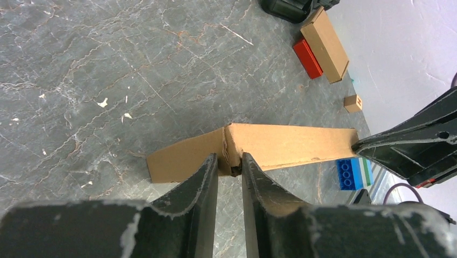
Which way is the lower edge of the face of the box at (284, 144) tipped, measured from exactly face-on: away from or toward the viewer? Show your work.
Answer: Normal (right, down, forward): [0.61, -0.33, -0.72]
Result: toward the viewer
